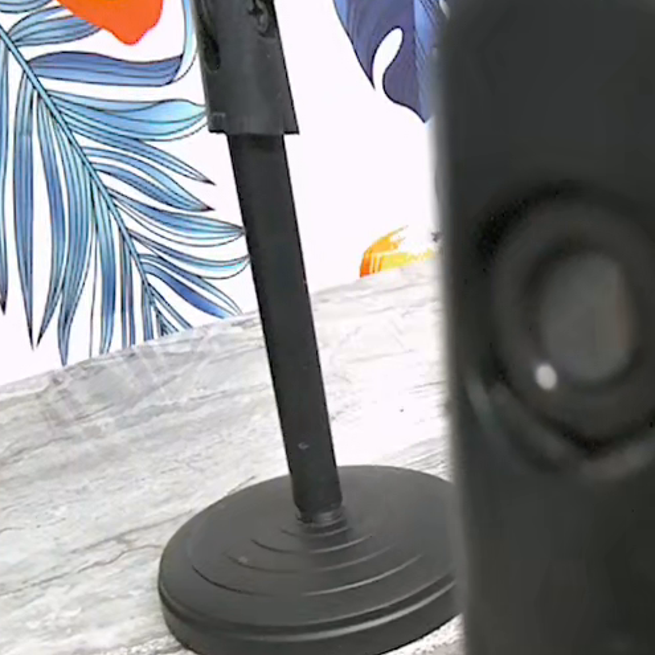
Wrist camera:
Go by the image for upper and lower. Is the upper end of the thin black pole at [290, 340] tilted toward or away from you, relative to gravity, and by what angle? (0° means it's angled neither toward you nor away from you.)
away by 3 degrees
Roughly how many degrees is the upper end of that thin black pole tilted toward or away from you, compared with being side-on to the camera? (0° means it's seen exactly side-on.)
toward by 13 degrees
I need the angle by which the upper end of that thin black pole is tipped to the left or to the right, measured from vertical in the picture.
left by 10 degrees
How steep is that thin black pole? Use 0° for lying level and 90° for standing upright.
86 degrees
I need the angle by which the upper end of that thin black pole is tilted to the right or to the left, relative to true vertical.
right by 2 degrees
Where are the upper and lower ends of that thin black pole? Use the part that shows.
[253, 133] and [323, 521]
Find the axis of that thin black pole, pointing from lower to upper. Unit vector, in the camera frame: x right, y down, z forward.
(-0.11, -0.97, -0.21)
